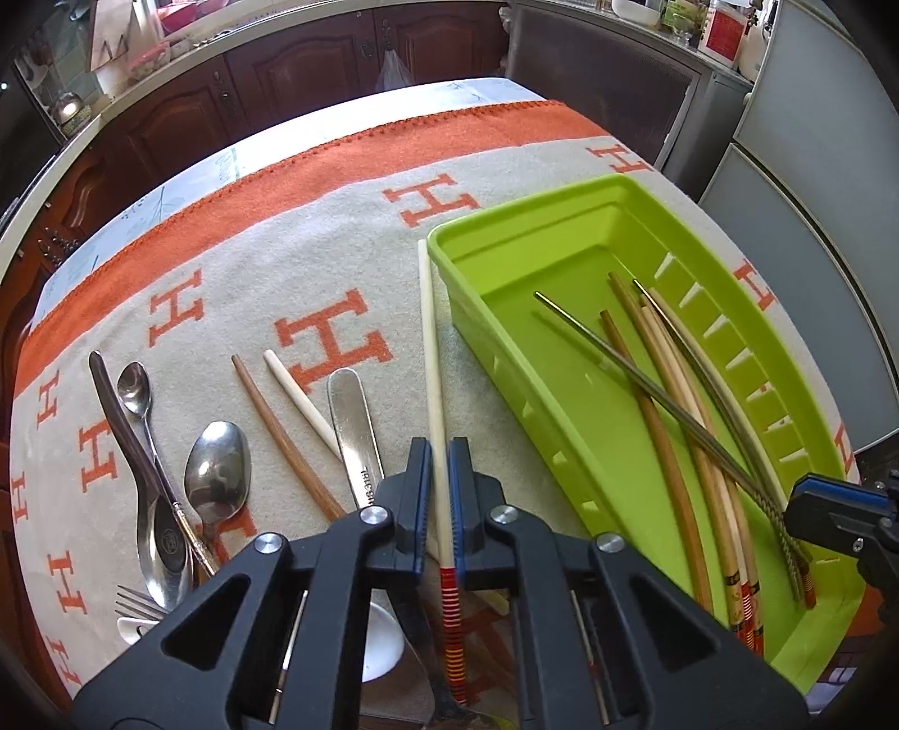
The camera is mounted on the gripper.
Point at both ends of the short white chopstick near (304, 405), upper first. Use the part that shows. (265, 350) and (346, 458)
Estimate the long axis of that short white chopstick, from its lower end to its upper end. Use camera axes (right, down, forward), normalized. (-0.70, -0.67, 0.26)
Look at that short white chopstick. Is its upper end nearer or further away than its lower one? Further away.
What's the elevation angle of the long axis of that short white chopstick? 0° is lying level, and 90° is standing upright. 3 deg.
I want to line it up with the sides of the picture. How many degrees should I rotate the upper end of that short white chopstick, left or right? Turn it 37 deg right.
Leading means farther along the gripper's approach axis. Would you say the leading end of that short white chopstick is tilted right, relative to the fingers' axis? No.
